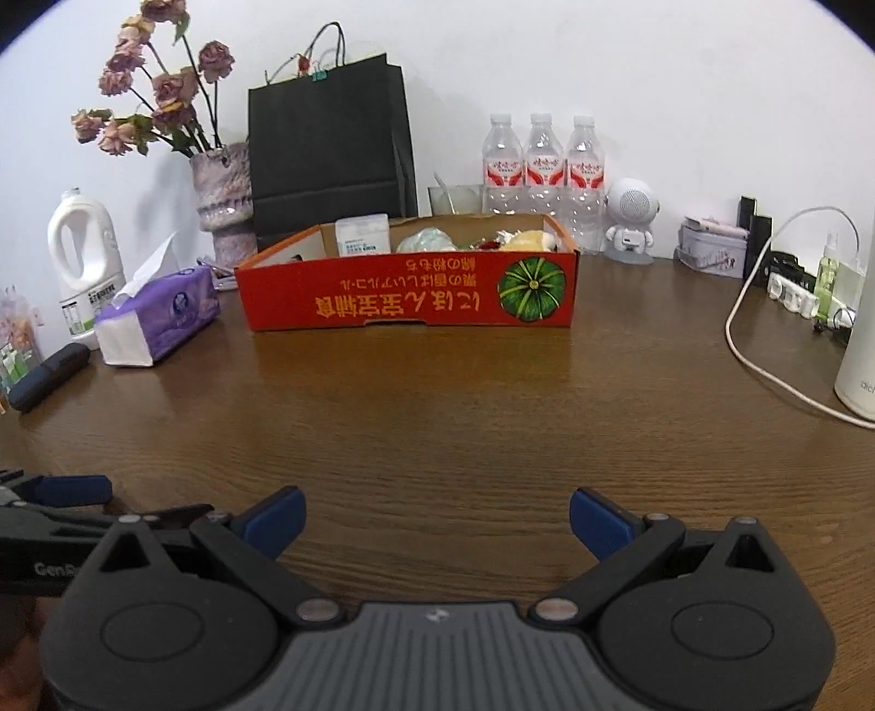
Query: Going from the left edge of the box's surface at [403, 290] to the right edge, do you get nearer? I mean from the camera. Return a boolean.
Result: True
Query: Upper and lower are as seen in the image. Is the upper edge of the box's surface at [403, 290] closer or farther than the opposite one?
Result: Closer.
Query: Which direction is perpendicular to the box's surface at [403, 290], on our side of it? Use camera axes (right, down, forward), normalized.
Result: [-0.13, 0.50, -0.85]
